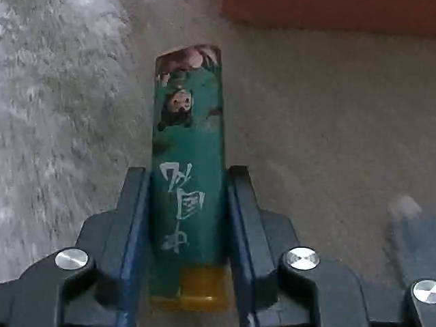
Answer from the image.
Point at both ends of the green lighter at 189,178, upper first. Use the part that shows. 190,43 and 188,311
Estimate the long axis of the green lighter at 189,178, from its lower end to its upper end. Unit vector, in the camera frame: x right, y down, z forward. x=-0.02, y=-0.96, z=0.27
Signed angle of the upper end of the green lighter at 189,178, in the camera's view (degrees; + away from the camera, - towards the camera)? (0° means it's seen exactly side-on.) 15
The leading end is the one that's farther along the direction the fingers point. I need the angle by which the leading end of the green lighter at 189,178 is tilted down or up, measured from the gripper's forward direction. up by 47°
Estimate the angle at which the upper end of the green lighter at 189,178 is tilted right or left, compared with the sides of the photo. 0°
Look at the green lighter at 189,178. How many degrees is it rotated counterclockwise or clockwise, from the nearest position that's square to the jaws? clockwise by 1°
